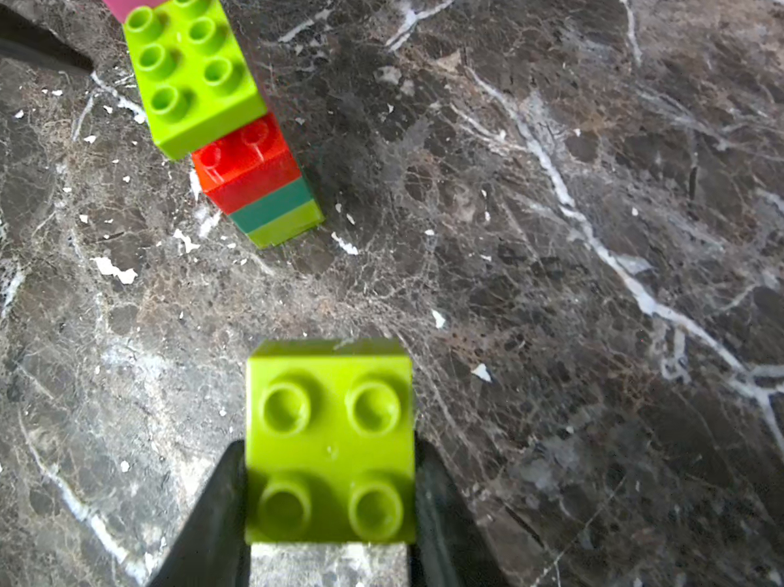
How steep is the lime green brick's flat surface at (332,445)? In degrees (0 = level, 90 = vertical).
14°
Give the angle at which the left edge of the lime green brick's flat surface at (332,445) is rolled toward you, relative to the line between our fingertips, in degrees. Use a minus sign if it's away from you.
-2
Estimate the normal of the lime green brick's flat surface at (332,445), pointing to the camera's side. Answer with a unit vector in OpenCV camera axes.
x=0.11, y=-0.03, z=-0.99
